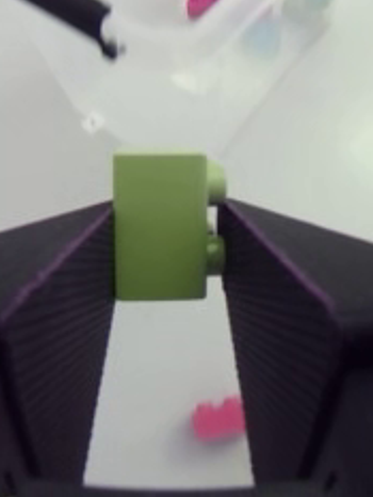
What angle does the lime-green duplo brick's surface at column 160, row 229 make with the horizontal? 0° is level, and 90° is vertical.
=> 33 deg
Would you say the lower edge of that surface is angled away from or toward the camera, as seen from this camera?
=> away from the camera
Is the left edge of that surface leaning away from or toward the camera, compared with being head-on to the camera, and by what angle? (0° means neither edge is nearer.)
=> 1 deg toward the camera
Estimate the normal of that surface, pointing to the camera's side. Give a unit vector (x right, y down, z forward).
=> x=0.06, y=0.20, z=-0.98
